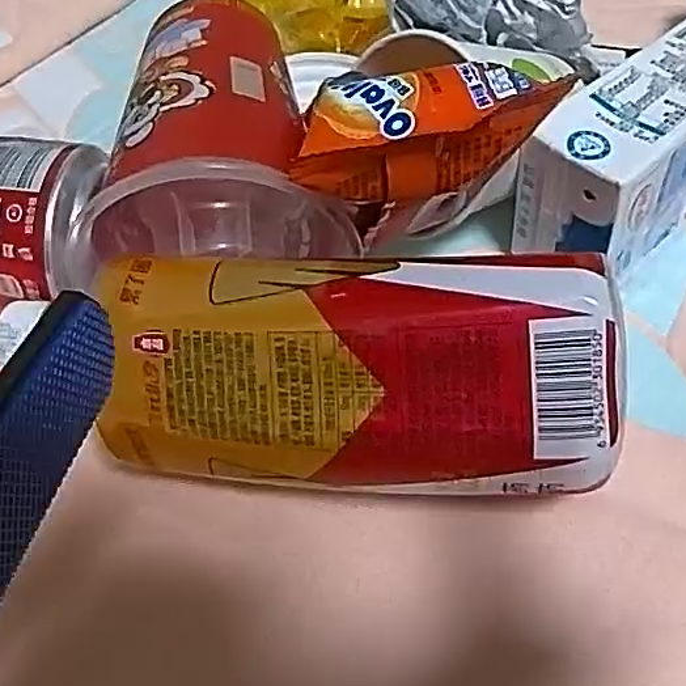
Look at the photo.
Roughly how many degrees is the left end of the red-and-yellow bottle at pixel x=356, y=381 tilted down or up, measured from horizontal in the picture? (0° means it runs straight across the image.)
Up by 2°.
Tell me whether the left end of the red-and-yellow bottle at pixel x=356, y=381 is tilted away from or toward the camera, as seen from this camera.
Away from the camera.
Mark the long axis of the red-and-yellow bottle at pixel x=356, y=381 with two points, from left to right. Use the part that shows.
x=92, y=359 and x=622, y=379
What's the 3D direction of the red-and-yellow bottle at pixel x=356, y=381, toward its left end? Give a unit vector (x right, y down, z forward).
[-0.98, -0.03, 0.19]
